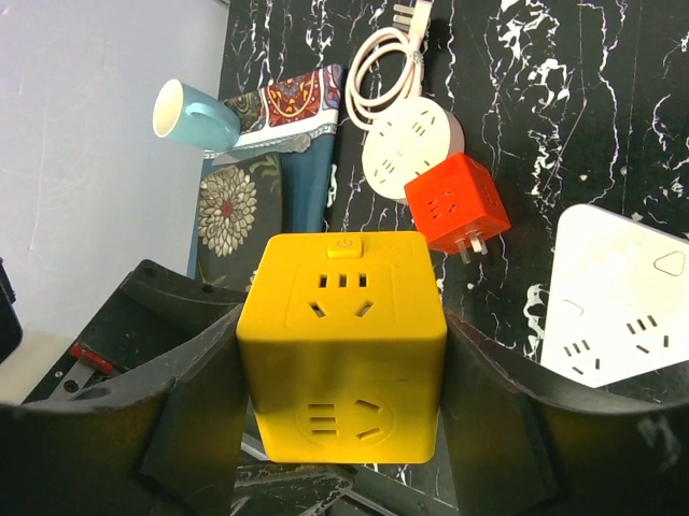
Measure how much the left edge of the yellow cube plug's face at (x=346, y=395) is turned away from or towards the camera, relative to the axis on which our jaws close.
away by 1°
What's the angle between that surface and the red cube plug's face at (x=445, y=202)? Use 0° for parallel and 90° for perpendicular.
53°
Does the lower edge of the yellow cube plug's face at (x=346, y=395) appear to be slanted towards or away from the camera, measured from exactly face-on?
away
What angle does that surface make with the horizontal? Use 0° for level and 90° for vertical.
52°
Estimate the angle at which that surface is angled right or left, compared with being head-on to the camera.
left by 3°
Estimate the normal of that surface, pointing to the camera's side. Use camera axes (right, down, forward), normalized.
[-0.03, 0.50, -0.86]
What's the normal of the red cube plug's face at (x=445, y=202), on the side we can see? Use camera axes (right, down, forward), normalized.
[-0.66, -0.11, -0.74]
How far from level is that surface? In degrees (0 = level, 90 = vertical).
1°
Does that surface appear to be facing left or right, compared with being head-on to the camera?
left
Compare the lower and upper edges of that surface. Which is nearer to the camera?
lower
